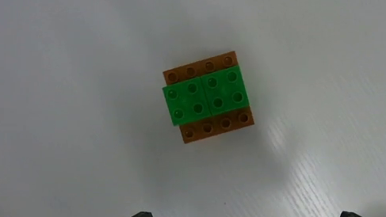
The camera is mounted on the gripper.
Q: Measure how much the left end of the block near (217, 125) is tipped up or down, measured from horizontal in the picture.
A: 17° down
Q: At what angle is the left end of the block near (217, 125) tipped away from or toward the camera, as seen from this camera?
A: 5° away from the camera
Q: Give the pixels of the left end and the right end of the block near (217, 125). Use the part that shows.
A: (182, 136) and (252, 114)
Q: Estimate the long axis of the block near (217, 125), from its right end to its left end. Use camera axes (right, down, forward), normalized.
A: (-0.94, 0.30, 0.13)
